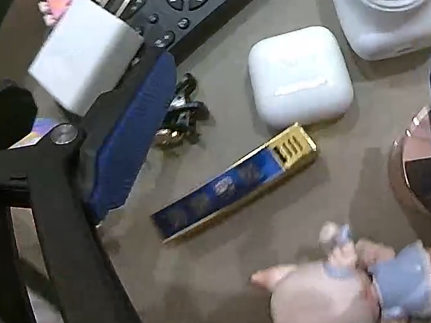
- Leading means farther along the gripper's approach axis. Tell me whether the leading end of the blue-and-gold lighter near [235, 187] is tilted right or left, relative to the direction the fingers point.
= right
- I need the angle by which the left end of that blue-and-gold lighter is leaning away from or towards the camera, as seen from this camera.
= 12 degrees away from the camera
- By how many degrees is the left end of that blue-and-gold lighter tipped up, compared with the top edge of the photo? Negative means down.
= -33
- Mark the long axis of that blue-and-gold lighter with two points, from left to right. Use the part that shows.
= [158, 234] and [309, 135]
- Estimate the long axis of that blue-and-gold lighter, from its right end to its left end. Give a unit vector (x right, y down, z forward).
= [-0.80, 0.56, 0.20]
